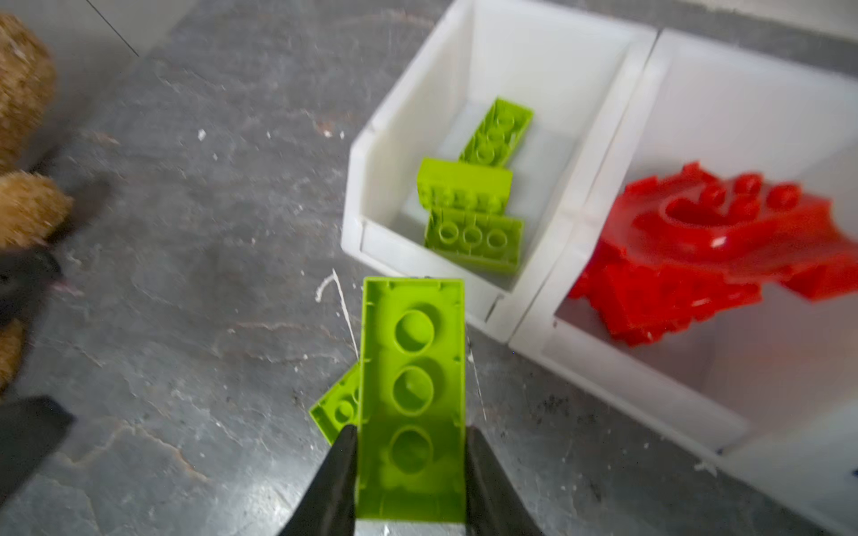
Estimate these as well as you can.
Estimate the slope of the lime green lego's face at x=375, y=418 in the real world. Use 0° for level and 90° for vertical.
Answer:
8°
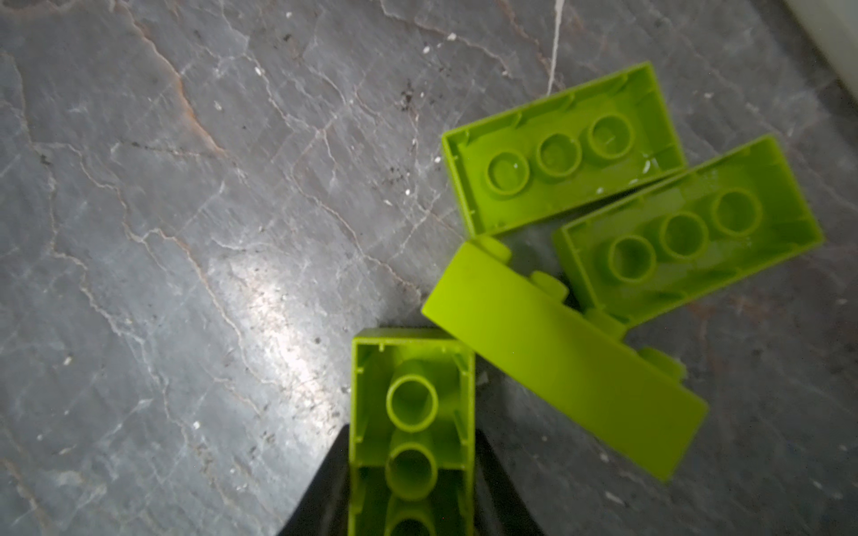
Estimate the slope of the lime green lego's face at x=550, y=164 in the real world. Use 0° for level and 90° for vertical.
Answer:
1°
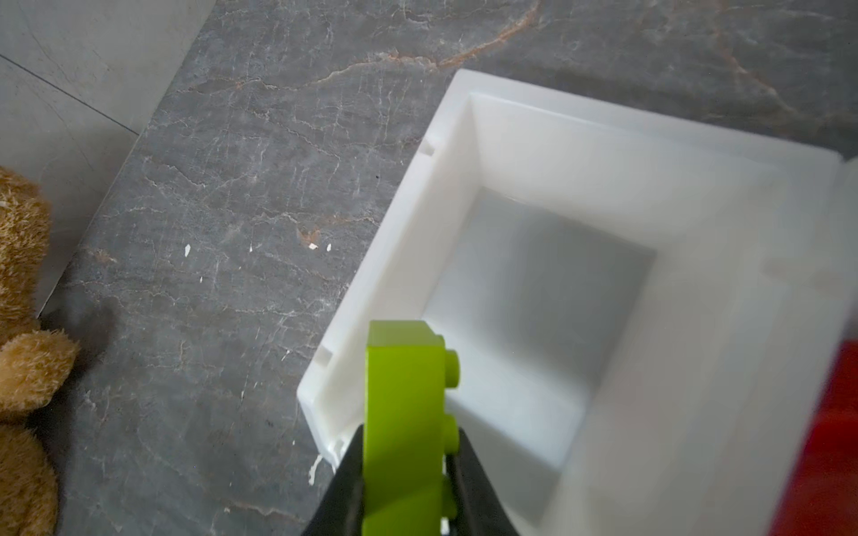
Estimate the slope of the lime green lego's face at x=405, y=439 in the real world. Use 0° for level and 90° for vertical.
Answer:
29°
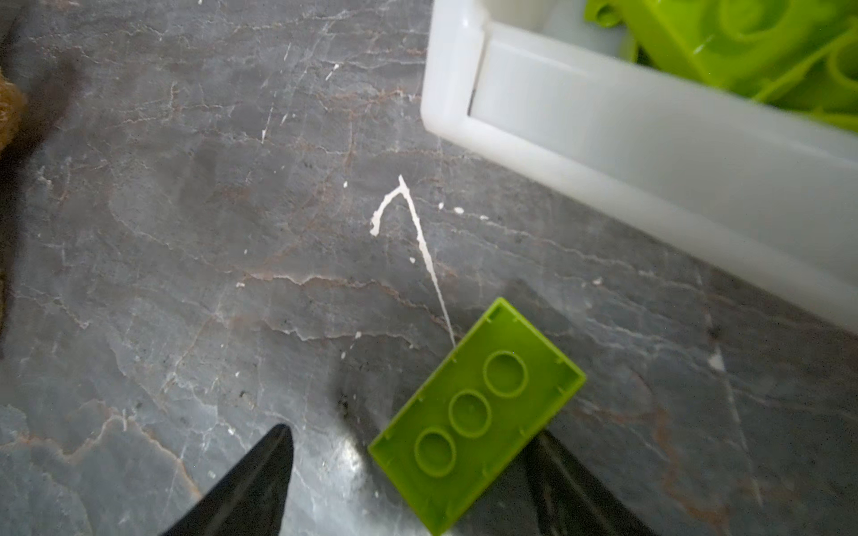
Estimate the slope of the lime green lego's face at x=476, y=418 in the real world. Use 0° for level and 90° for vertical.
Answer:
2°
